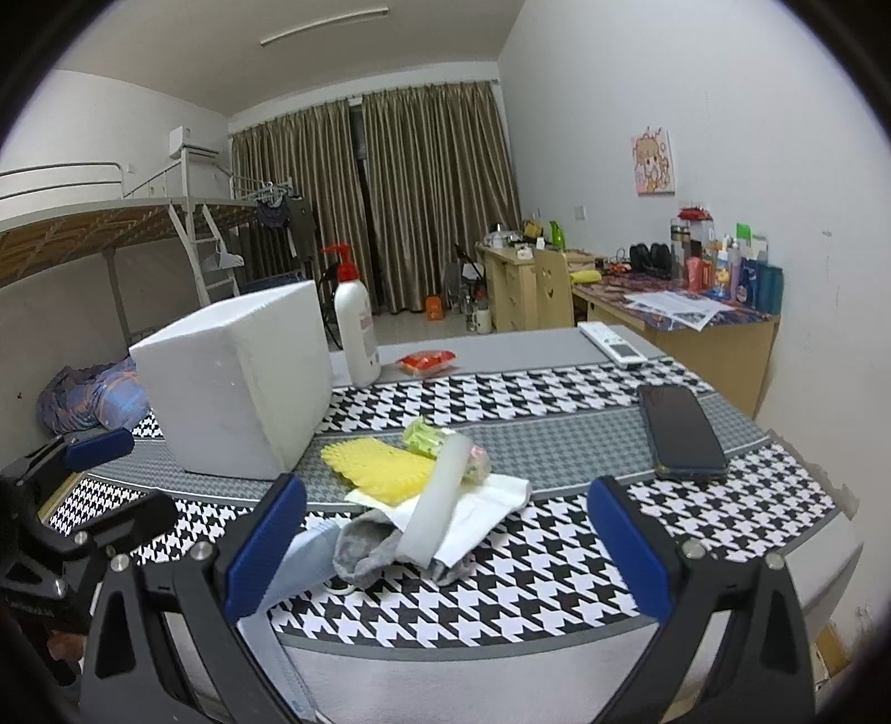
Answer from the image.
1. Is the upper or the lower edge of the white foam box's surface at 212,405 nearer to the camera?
upper
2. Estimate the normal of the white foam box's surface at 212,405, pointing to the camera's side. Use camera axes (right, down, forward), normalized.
x=-0.05, y=0.39, z=-0.92
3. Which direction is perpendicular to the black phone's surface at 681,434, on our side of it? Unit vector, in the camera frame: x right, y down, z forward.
x=-0.10, y=-0.92, z=-0.37
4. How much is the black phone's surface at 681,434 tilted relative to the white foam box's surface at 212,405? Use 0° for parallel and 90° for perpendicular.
89°
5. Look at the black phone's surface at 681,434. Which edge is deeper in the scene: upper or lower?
upper
